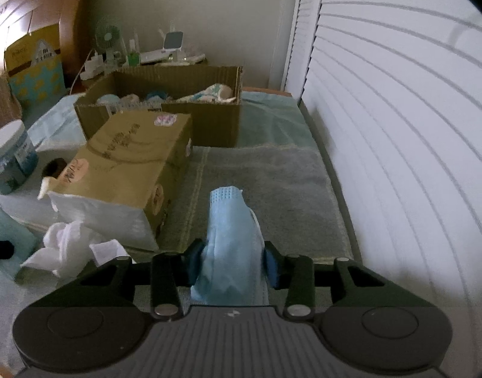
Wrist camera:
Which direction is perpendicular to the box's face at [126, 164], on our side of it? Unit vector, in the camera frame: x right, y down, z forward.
x=0.12, y=-0.68, z=-0.73
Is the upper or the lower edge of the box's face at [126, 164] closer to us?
Lower.
